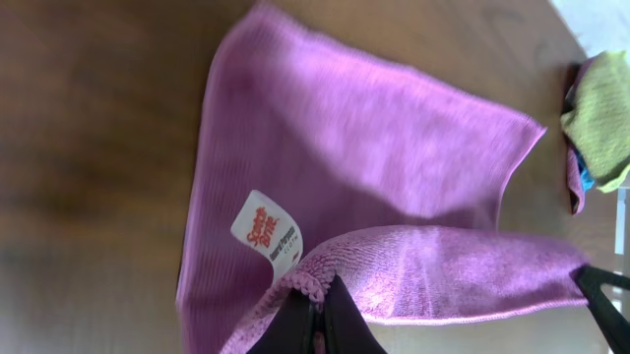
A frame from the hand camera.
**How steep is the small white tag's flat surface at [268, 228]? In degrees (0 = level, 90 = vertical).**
7 degrees

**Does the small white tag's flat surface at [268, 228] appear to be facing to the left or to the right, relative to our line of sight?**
Right

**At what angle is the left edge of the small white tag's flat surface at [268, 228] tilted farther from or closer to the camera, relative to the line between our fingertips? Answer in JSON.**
{"direction": "closer", "degrees": 32}

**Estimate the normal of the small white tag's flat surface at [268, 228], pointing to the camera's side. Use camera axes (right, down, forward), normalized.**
[0.52, -0.05, -0.85]

